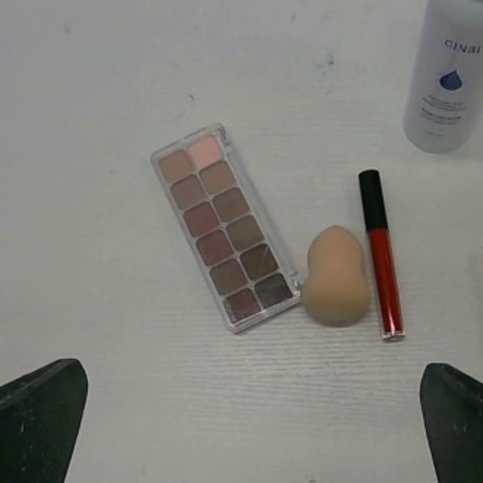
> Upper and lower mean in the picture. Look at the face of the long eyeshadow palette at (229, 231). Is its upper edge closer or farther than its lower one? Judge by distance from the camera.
farther
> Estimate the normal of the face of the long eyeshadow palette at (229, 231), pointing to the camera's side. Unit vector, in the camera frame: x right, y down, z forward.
(-0.18, -0.32, -0.93)
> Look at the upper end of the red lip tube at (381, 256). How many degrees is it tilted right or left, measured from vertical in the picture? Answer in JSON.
{"direction": "left", "degrees": 9}
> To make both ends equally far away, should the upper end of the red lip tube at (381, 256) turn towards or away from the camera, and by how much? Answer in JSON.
{"turn": "towards", "degrees": 15}
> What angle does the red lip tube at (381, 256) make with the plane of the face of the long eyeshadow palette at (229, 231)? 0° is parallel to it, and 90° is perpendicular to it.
2°
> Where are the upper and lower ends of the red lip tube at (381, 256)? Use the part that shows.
(367, 170) and (394, 340)
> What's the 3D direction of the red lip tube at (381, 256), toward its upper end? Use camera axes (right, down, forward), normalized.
(-0.10, -0.95, 0.30)
